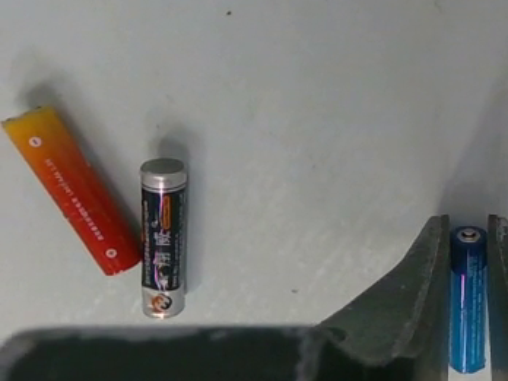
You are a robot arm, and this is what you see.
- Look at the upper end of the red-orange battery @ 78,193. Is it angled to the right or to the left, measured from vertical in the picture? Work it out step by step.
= Ends: upper 25,113; lower 128,268
Result: to the left
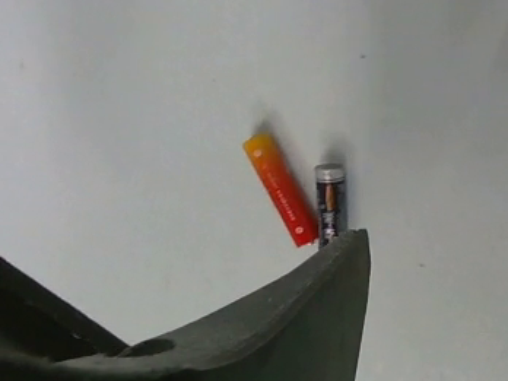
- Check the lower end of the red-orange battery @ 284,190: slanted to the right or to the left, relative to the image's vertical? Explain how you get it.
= Ends: lower 311,243; upper 256,135
Result: to the right
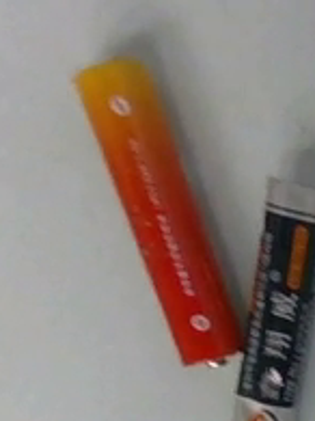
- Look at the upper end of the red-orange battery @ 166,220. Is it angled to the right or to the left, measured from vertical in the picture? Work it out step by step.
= Ends: upper 109,60; lower 215,361
Result: to the left
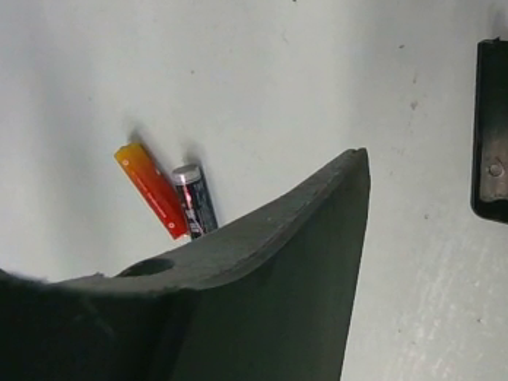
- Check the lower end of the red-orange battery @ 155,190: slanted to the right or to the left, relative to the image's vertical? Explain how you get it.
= Ends: lower 184,233; upper 125,146
Result: to the right
